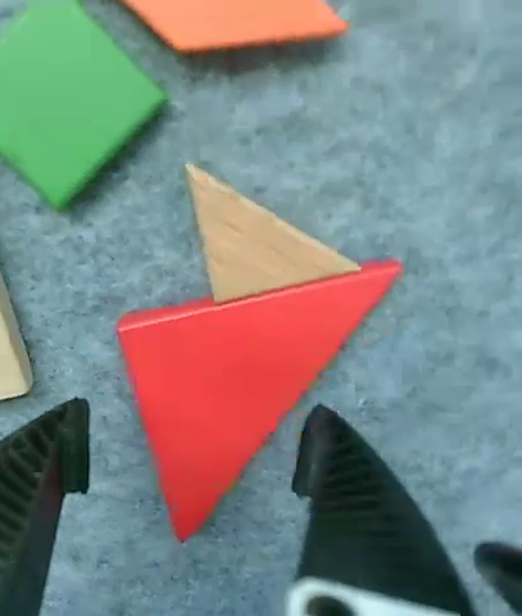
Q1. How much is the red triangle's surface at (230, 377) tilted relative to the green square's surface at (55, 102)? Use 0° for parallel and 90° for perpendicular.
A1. 2°.

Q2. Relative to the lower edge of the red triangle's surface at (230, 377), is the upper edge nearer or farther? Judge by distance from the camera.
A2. Nearer.

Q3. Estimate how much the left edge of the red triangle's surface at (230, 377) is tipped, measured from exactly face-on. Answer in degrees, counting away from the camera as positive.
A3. -5

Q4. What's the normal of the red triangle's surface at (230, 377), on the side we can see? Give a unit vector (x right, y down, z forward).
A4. (0.13, 0.34, -0.93)

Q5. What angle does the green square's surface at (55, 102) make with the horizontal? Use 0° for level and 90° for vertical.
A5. 2°.

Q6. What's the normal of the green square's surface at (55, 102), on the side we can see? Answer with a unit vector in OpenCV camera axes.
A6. (0.13, 0.31, -0.94)

